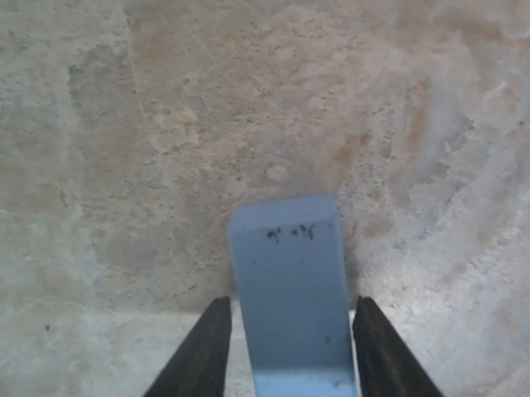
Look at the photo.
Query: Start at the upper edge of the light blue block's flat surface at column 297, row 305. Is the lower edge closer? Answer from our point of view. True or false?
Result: false
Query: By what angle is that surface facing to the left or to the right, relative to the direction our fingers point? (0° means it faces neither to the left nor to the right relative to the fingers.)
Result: 2 degrees to the left
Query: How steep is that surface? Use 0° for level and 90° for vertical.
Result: 4 degrees
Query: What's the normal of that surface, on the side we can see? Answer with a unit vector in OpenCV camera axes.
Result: [-0.11, 0.33, -0.94]
